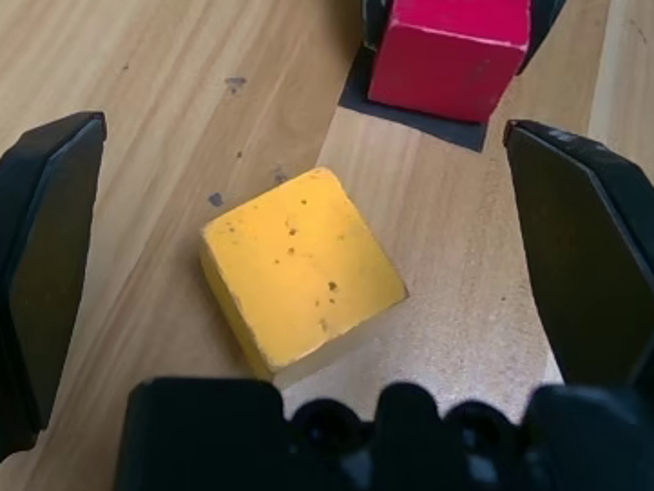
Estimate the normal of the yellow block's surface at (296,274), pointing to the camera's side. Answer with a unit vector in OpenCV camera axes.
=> [0.07, -0.36, -0.93]
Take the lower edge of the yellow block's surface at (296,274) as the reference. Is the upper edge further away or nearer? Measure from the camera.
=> further away
